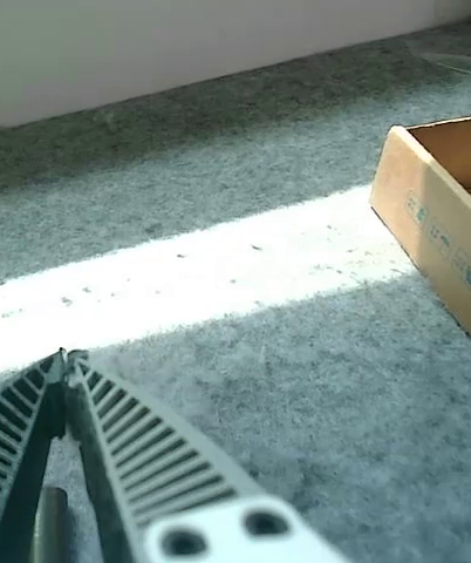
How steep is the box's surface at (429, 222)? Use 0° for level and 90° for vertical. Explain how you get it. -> Normal (right, down, forward): [-0.97, 0.15, -0.22]
Up: [0.06, -0.71, -0.70]
Result: 89°
